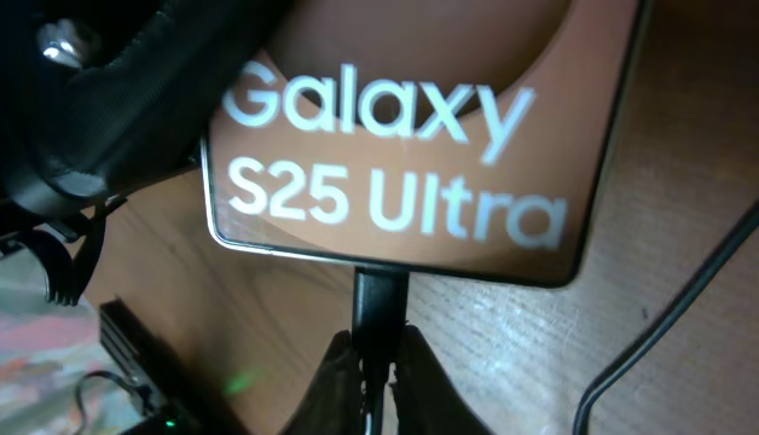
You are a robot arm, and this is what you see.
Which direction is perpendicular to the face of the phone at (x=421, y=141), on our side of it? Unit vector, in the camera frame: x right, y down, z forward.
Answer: x=-0.13, y=0.30, z=-0.94
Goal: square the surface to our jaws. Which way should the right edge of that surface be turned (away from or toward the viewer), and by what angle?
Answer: Turn it 8° away from the viewer.
